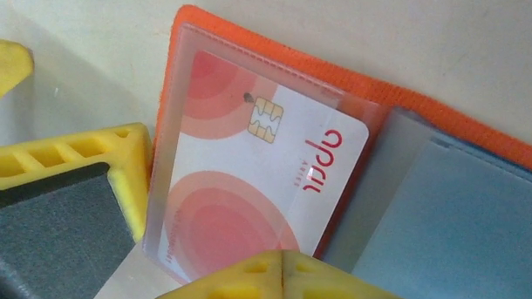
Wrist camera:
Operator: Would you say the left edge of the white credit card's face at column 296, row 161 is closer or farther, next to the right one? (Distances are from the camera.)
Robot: Farther
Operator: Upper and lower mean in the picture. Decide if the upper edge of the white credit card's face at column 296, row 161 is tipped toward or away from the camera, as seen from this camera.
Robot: Toward the camera
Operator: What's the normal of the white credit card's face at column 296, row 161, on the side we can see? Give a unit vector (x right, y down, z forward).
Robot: [-0.41, 0.25, -0.88]
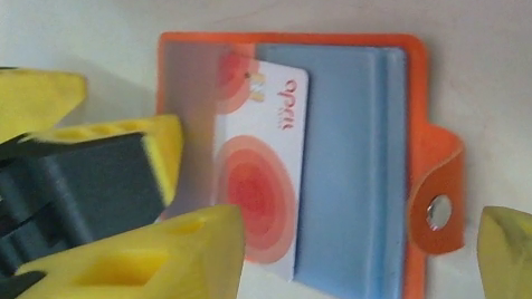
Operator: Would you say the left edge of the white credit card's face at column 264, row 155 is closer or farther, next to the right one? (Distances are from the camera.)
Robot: Farther
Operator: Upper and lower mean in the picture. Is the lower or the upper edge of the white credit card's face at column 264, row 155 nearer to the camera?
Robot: The upper edge
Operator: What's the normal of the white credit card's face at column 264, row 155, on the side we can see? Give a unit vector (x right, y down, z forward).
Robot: [-0.71, 0.17, -0.68]
